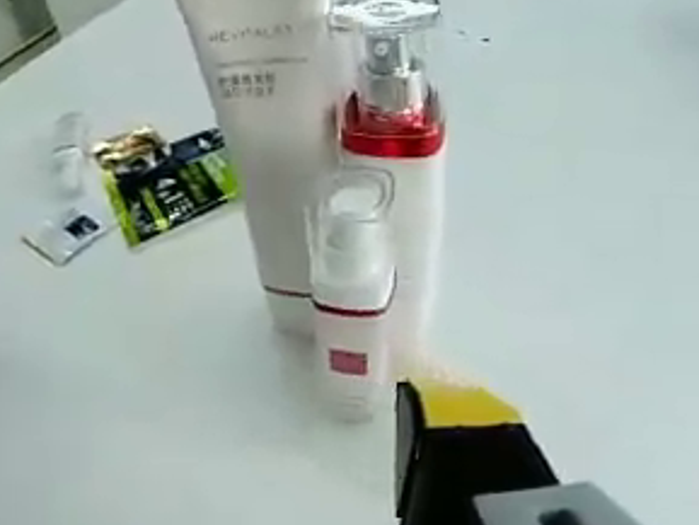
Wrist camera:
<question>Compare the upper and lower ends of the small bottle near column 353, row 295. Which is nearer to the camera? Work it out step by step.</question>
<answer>Ends: lower column 352, row 420; upper column 346, row 170
Axis, upper to lower (right, down, forward): [0.04, 0.78, 0.62]
Result: The upper end.</answer>
